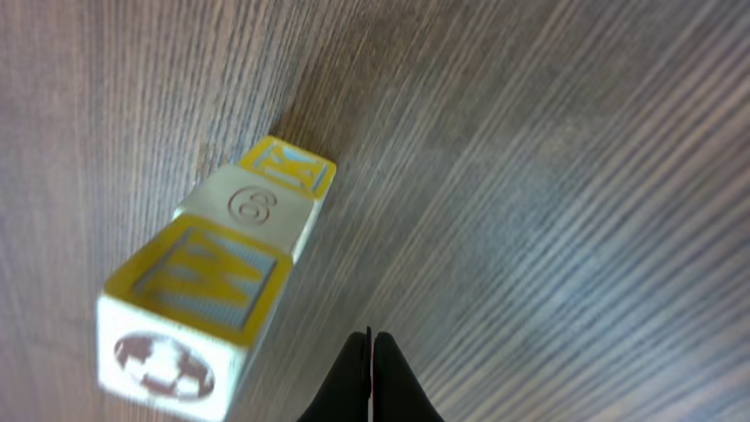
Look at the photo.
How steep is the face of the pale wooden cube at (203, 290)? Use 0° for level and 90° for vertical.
89 deg
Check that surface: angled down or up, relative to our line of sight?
up
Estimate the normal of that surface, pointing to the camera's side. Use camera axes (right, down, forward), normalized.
[0.39, -0.75, -0.54]
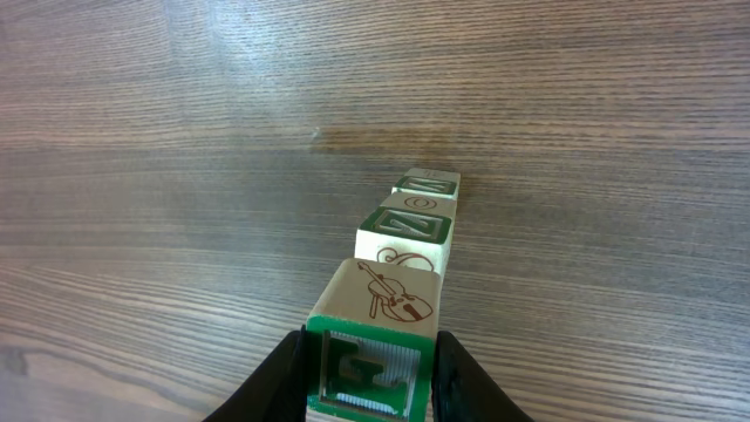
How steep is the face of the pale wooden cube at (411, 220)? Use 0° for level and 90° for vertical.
89 deg
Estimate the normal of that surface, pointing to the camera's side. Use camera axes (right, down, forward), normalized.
[0.07, -0.95, -0.32]
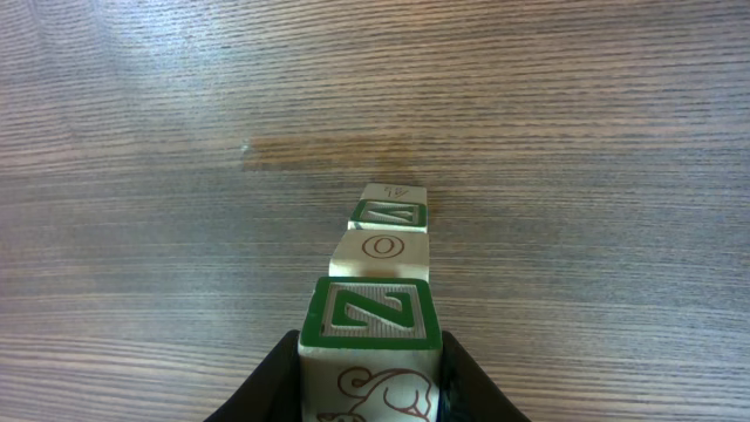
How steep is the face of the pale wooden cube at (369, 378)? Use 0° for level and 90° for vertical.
7 deg
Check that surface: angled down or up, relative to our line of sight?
down
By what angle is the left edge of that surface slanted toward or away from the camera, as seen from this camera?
4 deg away
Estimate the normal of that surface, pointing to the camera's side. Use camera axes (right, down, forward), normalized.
[-0.04, 0.25, -0.97]
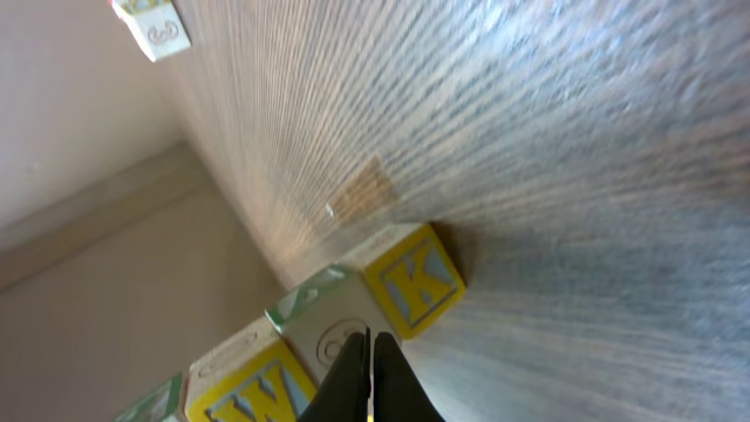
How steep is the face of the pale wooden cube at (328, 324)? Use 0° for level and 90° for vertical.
90 deg
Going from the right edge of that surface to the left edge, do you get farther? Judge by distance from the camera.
nope
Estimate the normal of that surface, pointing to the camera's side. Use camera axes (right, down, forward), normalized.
[0.37, -0.11, -0.92]
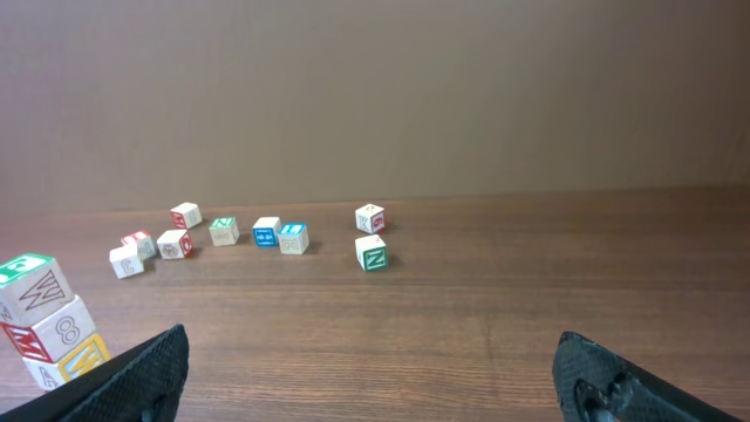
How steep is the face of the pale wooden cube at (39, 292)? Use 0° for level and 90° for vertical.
89 deg
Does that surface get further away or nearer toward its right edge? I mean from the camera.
further away
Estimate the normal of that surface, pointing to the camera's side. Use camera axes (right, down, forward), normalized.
[0.95, 0.08, -0.30]
